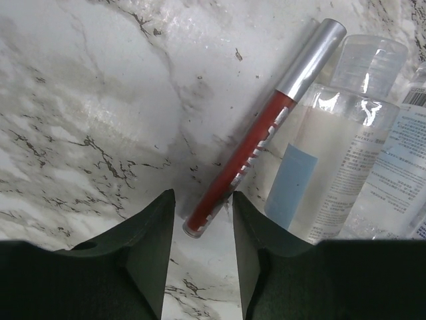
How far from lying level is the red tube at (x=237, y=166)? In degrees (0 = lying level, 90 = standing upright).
0°
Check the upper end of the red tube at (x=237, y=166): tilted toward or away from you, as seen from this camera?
Toward me
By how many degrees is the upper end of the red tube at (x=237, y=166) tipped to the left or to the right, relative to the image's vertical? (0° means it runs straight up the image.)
35° to the right
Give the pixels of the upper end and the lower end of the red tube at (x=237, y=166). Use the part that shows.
(x=286, y=95) and (x=189, y=235)
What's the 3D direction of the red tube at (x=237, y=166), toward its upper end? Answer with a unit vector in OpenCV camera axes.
x=0.54, y=-0.81, z=-0.23
